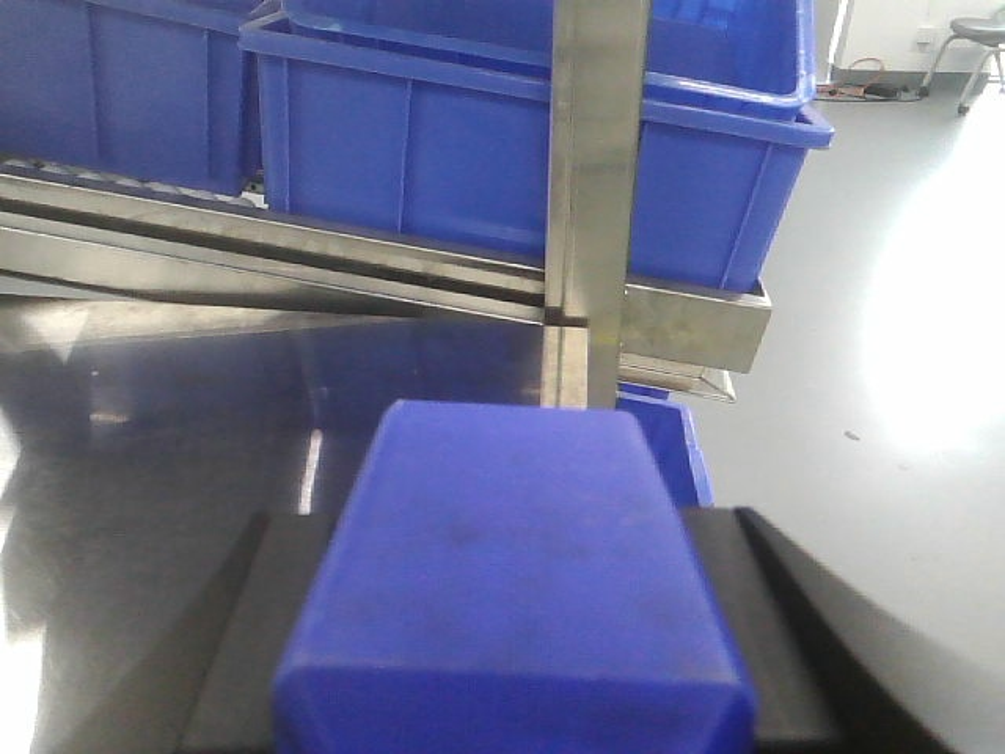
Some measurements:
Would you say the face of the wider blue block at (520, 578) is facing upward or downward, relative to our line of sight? Up
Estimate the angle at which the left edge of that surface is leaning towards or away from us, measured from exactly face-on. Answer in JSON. {"direction": "towards", "degrees": 1}
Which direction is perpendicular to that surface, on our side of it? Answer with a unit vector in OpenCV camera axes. [0.00, -0.91, -0.41]
